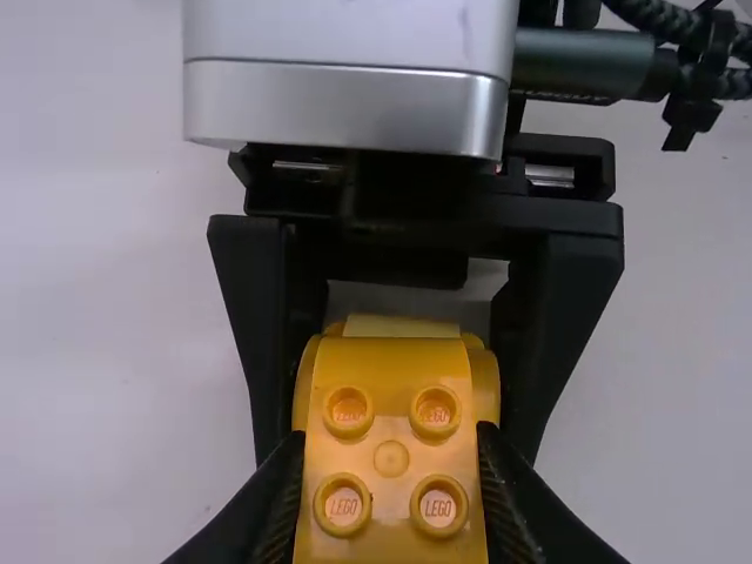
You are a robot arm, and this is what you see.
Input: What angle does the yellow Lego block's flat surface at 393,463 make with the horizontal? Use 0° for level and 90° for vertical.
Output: 8 degrees
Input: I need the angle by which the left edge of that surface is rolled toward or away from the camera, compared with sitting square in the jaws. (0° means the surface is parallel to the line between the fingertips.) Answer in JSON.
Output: {"direction": "toward", "degrees": 1}
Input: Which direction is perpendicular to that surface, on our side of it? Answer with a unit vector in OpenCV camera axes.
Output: (-0.01, -0.48, -0.88)
